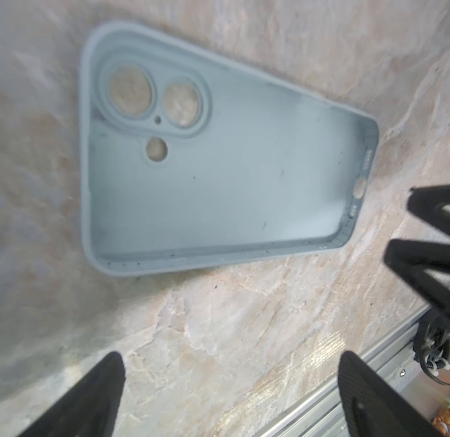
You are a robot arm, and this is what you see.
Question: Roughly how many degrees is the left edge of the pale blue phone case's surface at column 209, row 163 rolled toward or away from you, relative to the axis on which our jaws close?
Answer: 29 degrees toward.

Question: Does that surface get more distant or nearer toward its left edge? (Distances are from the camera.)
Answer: Nearer.

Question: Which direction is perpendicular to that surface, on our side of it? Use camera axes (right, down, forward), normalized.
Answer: x=0.48, y=0.29, z=-0.83

